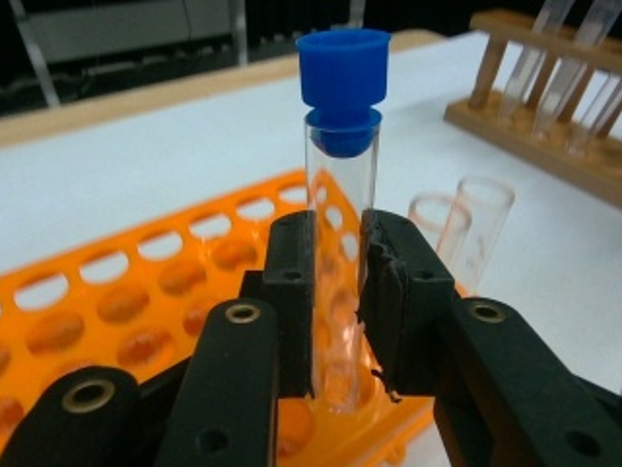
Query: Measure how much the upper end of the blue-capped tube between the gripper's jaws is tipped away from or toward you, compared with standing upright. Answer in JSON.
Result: {"direction": "away", "degrees": 10}
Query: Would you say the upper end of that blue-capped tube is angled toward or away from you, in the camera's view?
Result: toward
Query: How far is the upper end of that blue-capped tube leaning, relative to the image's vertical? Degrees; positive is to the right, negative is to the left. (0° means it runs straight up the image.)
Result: 1
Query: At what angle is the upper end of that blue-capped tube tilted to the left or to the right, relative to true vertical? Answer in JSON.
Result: {"direction": "left", "degrees": 6}
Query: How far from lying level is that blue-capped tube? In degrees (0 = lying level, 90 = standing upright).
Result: 79°
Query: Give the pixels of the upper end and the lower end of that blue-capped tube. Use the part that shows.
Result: (341, 30) and (336, 411)
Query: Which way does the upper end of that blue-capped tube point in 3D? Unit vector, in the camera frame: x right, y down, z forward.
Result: [-0.02, -0.85, -0.52]
